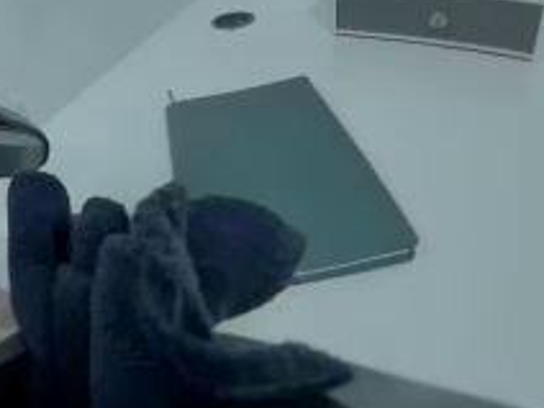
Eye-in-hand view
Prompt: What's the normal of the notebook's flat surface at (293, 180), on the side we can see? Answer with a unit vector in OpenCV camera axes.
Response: x=-0.01, y=-0.67, z=-0.74

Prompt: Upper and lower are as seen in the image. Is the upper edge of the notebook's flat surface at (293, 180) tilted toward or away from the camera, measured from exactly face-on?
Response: Away

